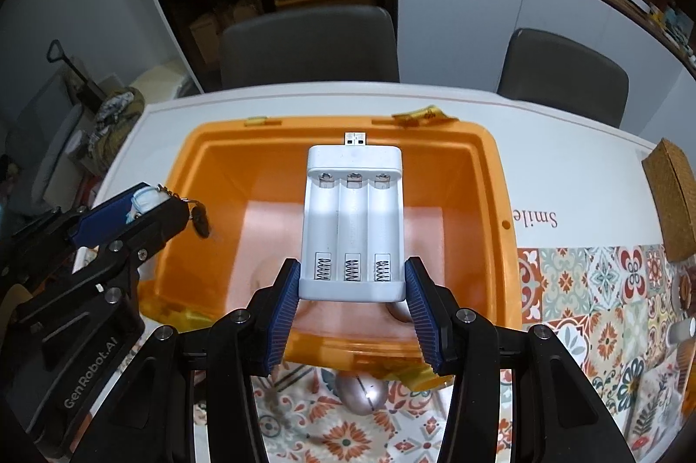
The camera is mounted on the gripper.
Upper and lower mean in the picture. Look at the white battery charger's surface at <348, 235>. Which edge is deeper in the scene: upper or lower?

Upper.

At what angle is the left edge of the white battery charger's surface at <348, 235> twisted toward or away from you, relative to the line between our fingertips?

2° away.

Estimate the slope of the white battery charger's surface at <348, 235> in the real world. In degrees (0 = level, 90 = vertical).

7°.

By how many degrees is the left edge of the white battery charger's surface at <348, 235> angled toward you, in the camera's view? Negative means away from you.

-3

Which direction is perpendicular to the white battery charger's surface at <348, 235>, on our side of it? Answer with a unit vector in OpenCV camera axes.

x=-0.05, y=-0.25, z=-0.97

